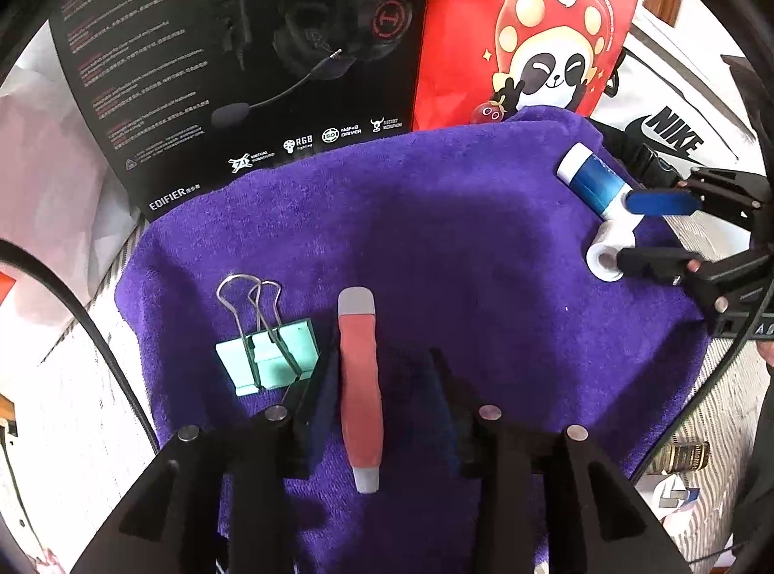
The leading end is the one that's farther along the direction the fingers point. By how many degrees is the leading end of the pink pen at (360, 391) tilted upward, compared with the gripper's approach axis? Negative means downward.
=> 48
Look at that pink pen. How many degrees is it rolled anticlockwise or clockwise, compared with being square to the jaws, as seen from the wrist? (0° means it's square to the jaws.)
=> anticlockwise by 7 degrees
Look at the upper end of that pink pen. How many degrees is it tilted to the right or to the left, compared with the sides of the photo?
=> left by 4 degrees
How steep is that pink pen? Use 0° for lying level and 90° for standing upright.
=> 0 degrees
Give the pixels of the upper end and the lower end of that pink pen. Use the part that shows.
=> (353, 286) and (369, 493)
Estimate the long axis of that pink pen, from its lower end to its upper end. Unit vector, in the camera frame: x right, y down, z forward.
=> x=-0.10, y=-0.90, z=0.42
